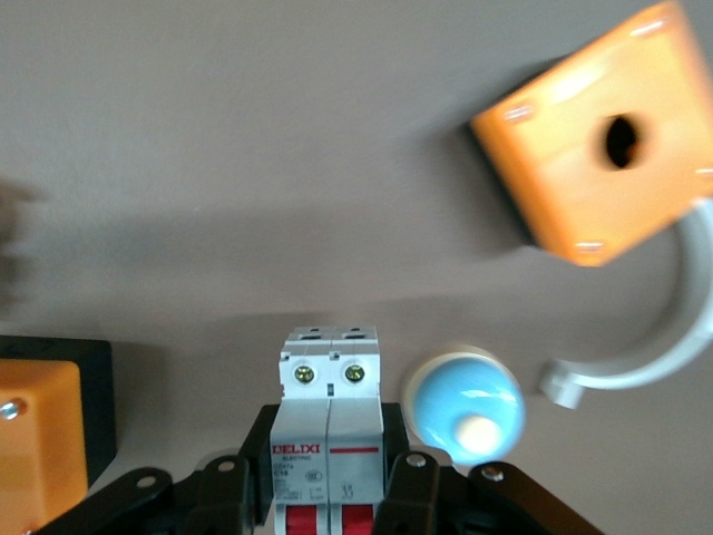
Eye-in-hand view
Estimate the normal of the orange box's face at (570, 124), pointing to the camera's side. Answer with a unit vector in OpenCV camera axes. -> [0.02, 0.20, -0.98]
